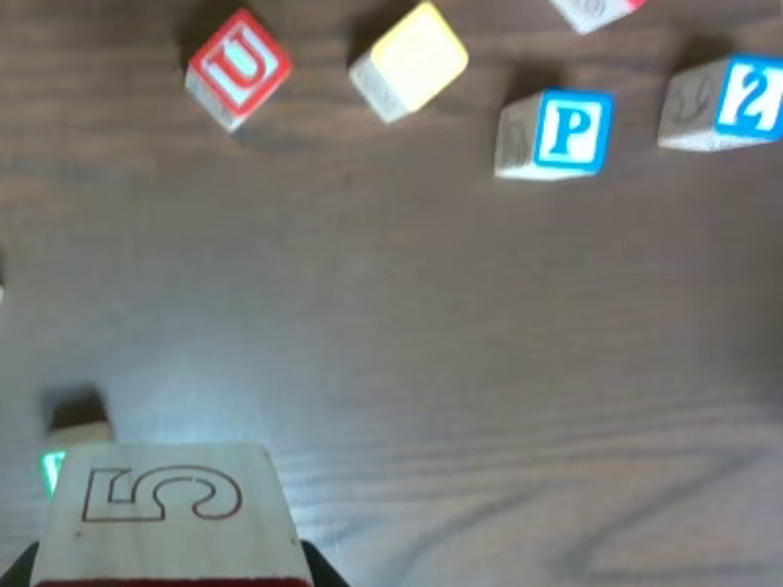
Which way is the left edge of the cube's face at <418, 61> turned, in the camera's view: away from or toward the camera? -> Toward the camera
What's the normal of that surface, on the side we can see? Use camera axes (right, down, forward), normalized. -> (0.35, 0.15, -0.93)
